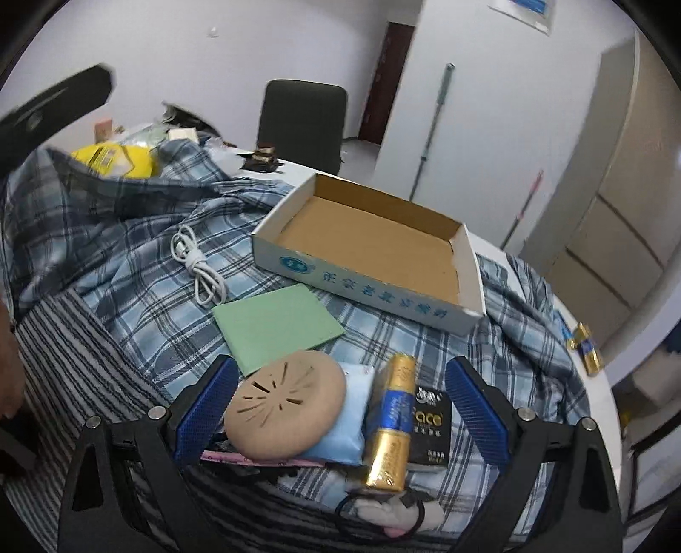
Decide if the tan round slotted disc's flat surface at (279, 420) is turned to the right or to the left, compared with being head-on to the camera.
left
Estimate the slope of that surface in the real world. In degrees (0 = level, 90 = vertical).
43 deg
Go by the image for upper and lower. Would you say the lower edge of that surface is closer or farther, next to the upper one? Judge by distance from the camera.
closer
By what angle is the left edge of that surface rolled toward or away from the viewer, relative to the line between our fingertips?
away by 23 deg
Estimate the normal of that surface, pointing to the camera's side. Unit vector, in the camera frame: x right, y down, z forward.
(-0.39, -0.87, -0.30)
